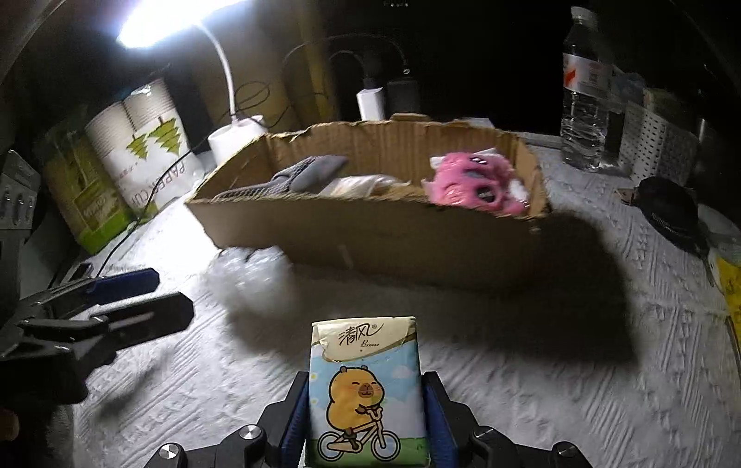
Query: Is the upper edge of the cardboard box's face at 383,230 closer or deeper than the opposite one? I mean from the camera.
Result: closer
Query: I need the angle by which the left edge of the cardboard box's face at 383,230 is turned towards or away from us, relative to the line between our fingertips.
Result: away by 17°
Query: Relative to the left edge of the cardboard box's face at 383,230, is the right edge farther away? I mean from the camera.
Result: no
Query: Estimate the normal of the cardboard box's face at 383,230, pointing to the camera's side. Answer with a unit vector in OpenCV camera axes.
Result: [-0.29, 0.75, -0.60]
